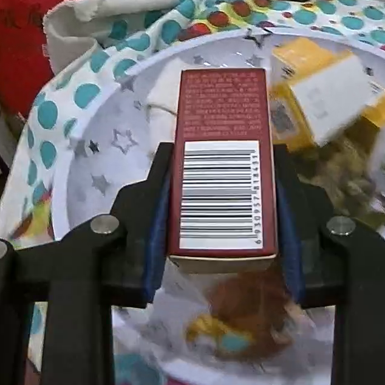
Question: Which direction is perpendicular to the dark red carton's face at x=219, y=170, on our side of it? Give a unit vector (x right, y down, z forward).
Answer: x=-0.20, y=-0.39, z=-0.90

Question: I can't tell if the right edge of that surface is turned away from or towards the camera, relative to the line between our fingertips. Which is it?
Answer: towards

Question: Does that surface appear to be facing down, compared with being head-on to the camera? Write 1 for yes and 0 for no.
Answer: 0

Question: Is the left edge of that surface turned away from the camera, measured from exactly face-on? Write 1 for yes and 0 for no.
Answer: 1

